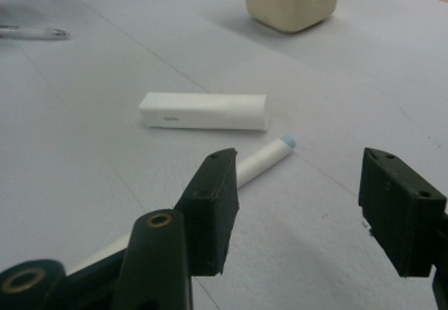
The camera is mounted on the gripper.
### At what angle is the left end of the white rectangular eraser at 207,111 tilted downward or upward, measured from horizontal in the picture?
2° up.

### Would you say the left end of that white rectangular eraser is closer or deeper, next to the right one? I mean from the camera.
Deeper.

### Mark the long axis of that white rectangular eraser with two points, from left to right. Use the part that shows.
139,108 and 268,113

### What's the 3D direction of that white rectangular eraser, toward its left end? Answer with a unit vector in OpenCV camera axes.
[-0.95, -0.06, 0.29]

